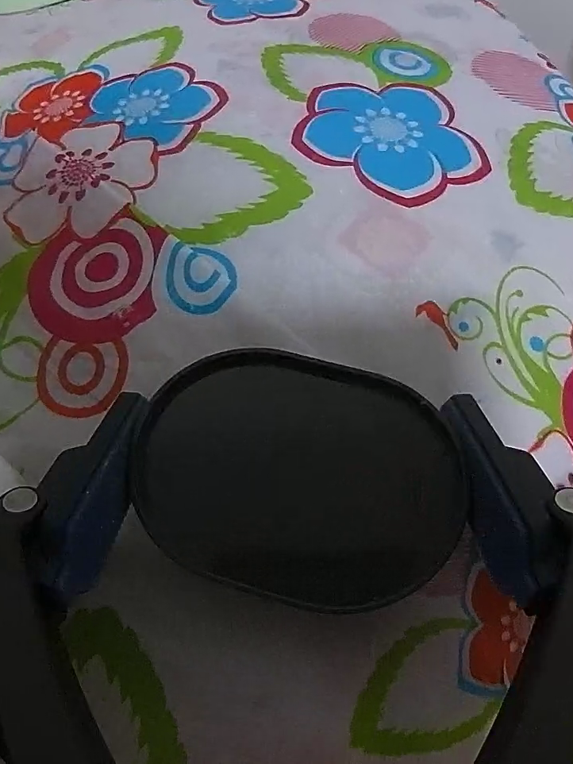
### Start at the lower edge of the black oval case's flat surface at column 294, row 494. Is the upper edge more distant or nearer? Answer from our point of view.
more distant

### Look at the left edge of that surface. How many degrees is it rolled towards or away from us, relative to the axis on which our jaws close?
4 deg away from us

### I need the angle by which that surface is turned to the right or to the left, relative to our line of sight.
4 deg to the left

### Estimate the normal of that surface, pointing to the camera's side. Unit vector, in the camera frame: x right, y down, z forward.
(-0.09, -0.45, -0.89)

